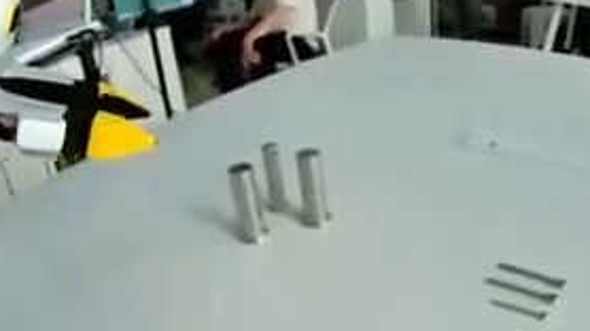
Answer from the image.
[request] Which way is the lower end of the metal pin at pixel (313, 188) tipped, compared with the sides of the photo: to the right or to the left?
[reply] to the right
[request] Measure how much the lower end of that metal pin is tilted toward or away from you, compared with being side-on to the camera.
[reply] away from me by 28°
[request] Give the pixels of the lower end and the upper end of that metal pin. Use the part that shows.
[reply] (318, 227) and (307, 149)
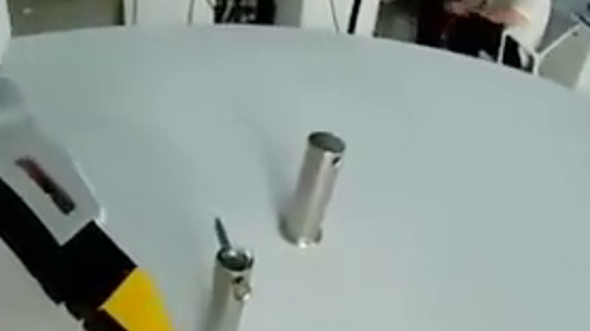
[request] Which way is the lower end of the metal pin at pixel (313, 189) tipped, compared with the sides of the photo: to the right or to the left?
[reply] to the left
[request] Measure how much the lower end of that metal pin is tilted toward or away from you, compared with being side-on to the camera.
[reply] away from me by 37°
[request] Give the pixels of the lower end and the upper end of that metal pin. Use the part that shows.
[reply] (295, 244) and (330, 134)
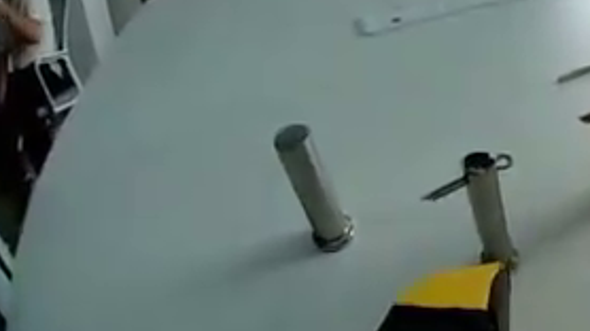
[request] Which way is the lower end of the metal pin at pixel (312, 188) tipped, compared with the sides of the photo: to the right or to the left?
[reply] to the right
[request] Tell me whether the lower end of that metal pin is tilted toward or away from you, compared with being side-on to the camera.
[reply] away from me
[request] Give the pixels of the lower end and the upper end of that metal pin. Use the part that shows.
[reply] (342, 247) and (286, 126)
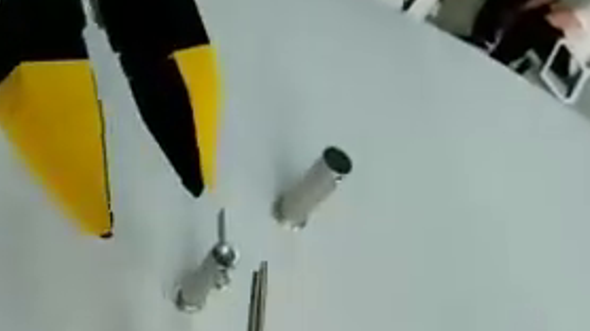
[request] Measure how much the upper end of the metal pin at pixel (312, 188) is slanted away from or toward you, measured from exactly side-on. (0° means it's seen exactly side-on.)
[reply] toward me by 45°
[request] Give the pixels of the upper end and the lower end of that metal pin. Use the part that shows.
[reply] (345, 153) and (280, 222)
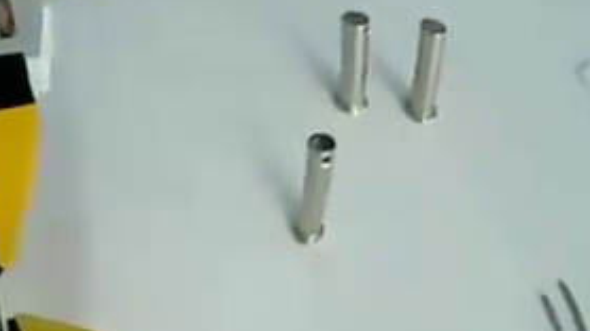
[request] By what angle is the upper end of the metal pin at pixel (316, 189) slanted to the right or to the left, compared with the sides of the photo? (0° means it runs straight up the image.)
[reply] to the right by 10°
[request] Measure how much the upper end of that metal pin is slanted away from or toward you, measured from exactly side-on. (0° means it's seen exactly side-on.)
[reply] toward me by 50°
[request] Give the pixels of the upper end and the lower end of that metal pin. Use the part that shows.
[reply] (323, 134) and (305, 243)
